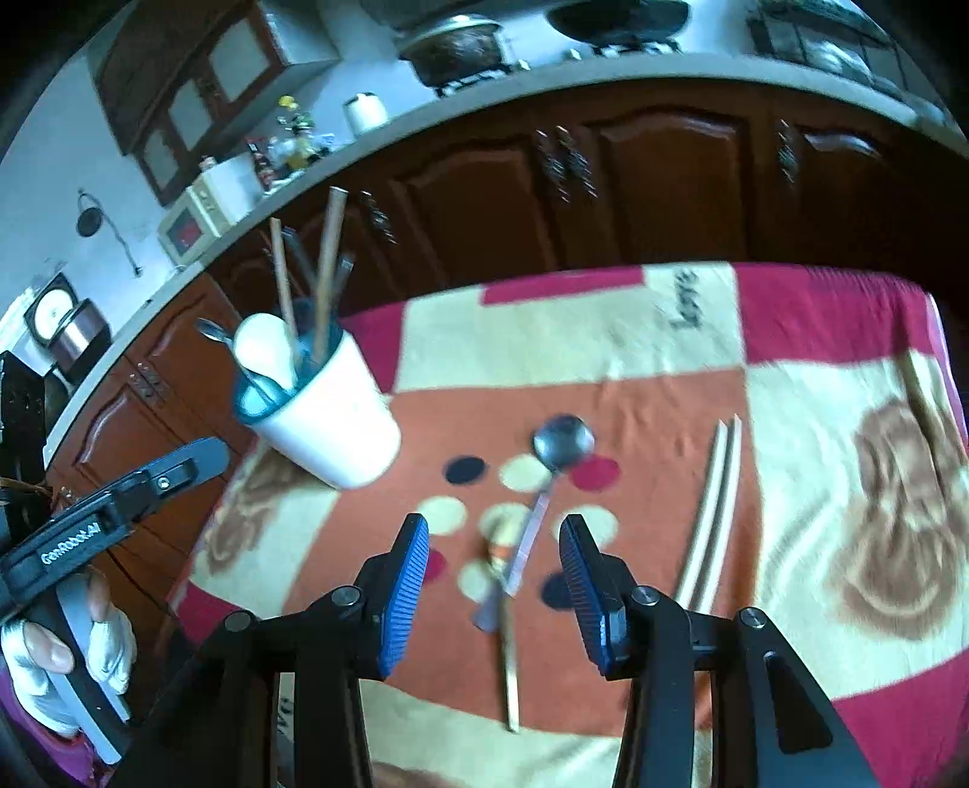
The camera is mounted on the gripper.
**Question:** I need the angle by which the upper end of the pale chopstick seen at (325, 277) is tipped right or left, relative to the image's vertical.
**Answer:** 6 deg right

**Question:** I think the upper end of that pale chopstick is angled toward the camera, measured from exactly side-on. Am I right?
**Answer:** Yep

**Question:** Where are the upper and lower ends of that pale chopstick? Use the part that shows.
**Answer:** (339, 186) and (319, 369)

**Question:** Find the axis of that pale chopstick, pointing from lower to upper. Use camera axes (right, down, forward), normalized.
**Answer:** (0.27, -0.81, -0.52)

